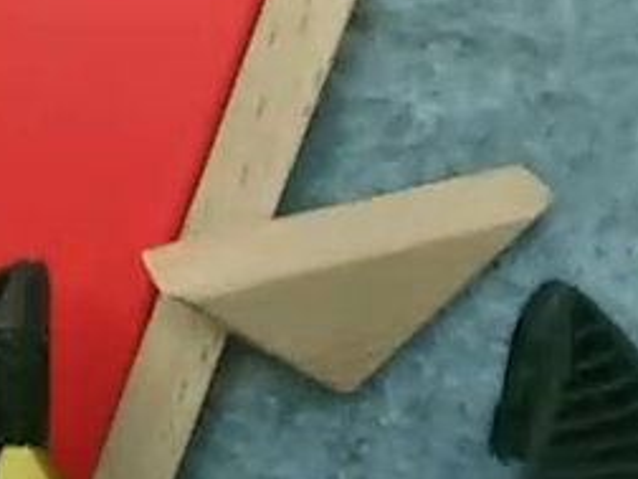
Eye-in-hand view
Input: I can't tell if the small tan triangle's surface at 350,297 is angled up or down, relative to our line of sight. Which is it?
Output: down
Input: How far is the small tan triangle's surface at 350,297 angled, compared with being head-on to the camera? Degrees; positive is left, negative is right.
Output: -16
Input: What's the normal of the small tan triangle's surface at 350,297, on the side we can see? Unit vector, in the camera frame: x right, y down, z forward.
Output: (0.22, 0.45, -0.86)
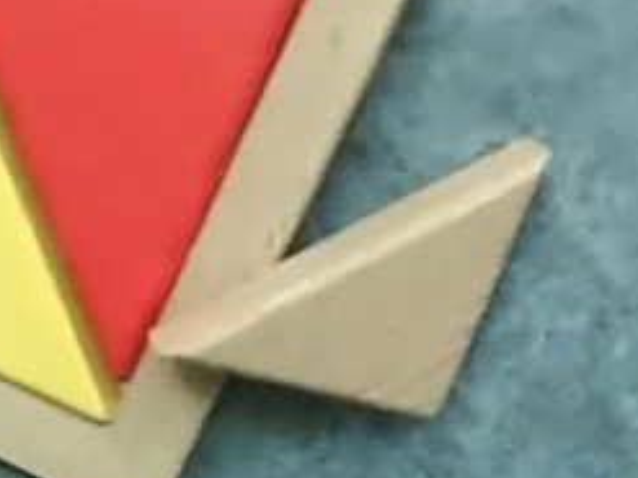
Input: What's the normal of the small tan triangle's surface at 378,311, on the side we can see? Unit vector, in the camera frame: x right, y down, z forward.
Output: (0.22, 0.21, -0.95)
